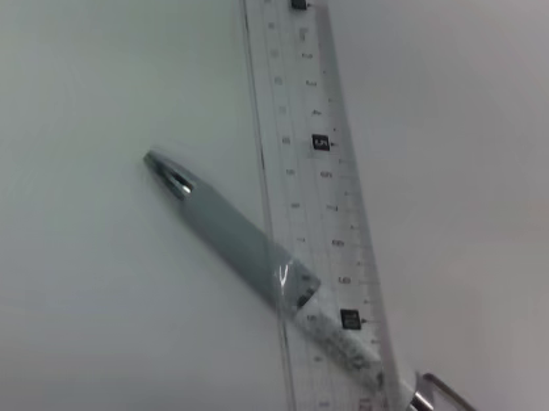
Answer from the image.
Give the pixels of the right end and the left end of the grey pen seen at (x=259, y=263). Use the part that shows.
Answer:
(x=385, y=385) and (x=147, y=154)
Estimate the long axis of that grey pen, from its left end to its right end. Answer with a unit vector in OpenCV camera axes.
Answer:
(0.72, 0.69, 0.02)
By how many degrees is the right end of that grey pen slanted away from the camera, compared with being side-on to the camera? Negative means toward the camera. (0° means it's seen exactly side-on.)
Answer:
3
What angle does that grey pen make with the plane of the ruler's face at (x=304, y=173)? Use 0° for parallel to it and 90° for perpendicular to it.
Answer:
2°.
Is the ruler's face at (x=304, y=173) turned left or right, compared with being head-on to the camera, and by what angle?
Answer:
Right by 20°.
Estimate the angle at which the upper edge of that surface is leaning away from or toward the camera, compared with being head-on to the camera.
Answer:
Away from the camera by 22°.
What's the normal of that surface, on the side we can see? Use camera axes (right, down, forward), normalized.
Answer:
(0.29, -0.32, -0.90)
